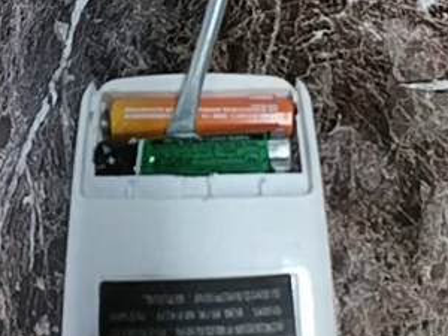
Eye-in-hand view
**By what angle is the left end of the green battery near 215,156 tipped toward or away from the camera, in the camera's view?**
Toward by 2°.

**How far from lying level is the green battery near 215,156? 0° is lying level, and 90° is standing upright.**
20°.

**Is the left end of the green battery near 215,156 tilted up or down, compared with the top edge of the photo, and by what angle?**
Down by 2°.

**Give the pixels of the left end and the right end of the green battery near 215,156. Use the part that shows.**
139,158 and 291,153

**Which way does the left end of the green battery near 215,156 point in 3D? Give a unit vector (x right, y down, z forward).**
x=-1.00, y=0.03, z=-0.05

